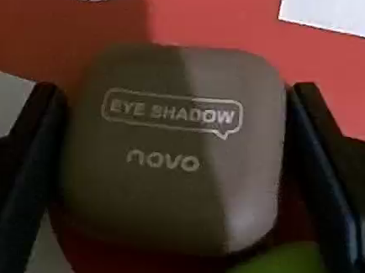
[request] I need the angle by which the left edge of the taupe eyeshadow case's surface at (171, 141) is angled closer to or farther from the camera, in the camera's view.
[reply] 3° farther from the camera
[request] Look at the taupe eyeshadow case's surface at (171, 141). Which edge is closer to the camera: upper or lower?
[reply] the lower edge
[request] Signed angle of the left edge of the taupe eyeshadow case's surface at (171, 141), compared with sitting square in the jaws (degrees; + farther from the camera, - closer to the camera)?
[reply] 3
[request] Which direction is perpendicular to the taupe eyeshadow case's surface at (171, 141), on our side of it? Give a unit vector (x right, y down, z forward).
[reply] x=-0.04, y=-0.30, z=-0.95
